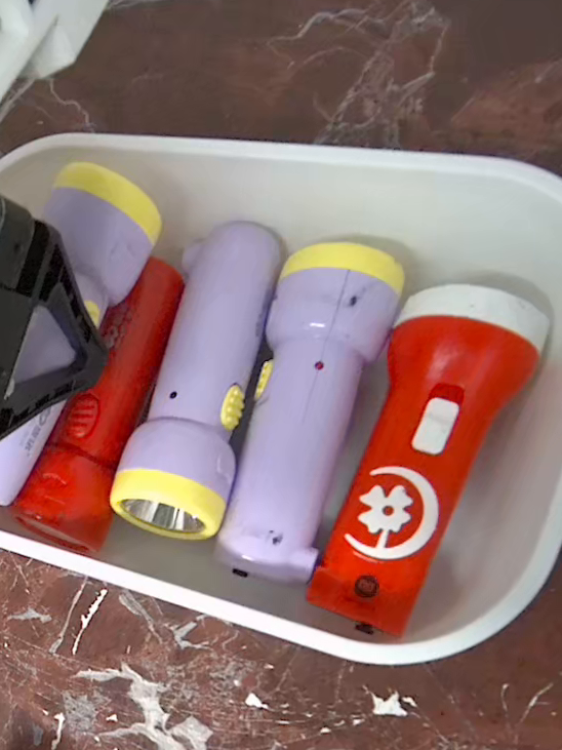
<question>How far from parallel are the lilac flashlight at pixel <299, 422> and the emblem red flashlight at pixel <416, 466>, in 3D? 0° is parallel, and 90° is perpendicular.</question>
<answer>5°</answer>
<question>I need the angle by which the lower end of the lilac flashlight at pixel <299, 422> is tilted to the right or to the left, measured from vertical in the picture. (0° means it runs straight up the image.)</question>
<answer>to the left by 17°</answer>
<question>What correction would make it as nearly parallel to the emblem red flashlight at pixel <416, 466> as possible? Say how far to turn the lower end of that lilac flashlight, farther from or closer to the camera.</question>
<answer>turn it farther from the camera by 4°</answer>
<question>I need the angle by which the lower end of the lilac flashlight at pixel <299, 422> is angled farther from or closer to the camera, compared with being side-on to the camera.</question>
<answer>closer to the camera by 16°</answer>
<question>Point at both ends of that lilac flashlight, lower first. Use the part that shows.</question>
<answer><251, 578> and <354, 243></answer>
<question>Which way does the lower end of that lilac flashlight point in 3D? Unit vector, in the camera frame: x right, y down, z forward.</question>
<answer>x=-0.25, y=0.92, z=-0.32</answer>
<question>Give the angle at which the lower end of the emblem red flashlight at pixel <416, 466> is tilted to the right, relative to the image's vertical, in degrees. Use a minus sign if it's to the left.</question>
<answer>-22</answer>
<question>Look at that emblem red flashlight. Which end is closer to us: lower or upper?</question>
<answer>the lower end</answer>
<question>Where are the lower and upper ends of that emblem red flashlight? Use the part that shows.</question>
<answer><354, 622> and <487, 287></answer>
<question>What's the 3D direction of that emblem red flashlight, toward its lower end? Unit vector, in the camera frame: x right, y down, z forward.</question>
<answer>x=-0.31, y=0.92, z=-0.24</answer>
